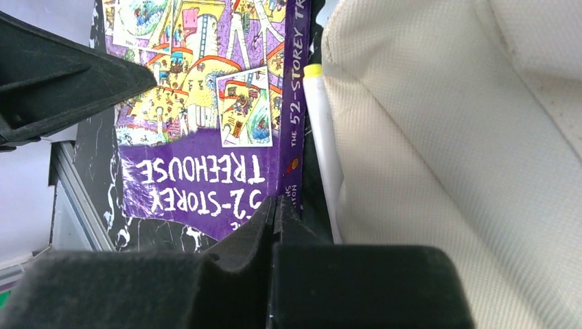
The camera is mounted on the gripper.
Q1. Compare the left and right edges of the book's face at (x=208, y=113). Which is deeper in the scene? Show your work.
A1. Normal (right, down, forward): x=-0.51, y=0.13, z=-0.85
Result: left

